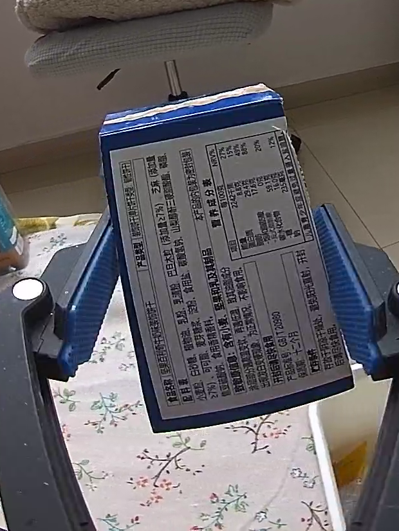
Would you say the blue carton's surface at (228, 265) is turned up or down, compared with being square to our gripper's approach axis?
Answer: Up
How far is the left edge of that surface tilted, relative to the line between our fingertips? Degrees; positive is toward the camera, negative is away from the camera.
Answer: 1
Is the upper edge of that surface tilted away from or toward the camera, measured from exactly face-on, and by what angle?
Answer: Away by 3°
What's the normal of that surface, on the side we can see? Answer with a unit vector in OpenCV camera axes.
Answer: [-0.04, -0.05, -1.00]
